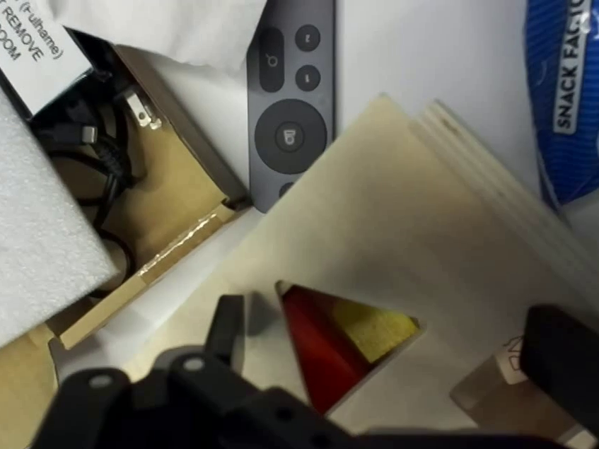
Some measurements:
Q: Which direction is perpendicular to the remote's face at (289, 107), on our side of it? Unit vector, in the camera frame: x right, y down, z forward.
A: [-0.10, 0.18, -0.98]
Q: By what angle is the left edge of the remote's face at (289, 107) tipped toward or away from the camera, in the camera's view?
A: away by 7°
